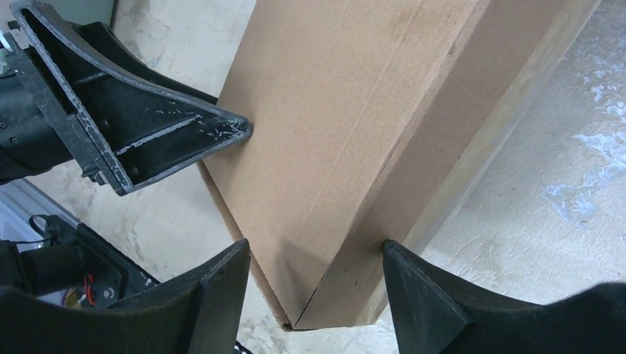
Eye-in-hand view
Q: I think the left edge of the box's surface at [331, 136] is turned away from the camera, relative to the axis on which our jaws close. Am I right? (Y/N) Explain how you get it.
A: Normal (right, down, forward): [-0.75, -0.18, -0.63]
Line between the fingertips: [1.00, 0.00, -0.02]
Result: Y
